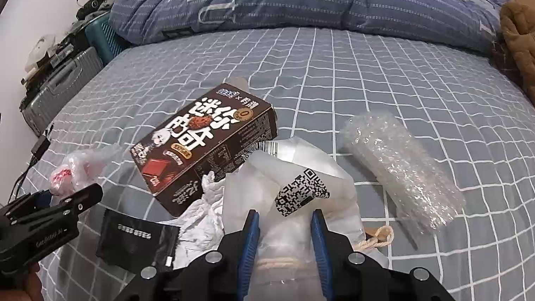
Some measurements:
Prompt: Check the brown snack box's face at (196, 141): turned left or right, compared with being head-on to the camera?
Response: left

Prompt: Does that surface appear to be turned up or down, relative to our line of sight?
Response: up

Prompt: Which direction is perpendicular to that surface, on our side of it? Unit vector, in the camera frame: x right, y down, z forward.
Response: [-0.12, -0.67, -0.73]

